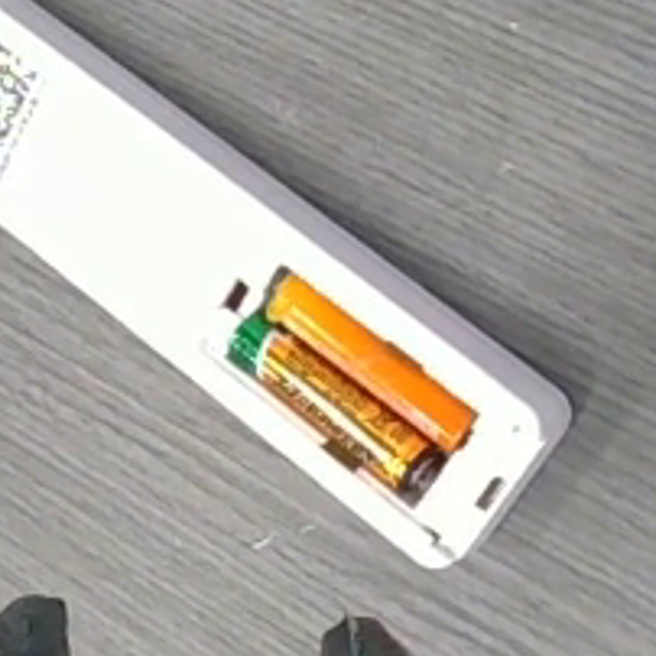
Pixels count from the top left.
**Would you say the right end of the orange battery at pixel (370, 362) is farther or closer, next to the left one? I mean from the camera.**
closer

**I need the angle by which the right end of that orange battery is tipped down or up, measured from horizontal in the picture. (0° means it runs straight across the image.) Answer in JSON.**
{"direction": "down", "degrees": 37}

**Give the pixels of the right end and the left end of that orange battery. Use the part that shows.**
(470, 437) and (270, 287)

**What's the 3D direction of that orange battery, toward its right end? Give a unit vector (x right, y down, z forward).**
(0.76, 0.57, -0.31)

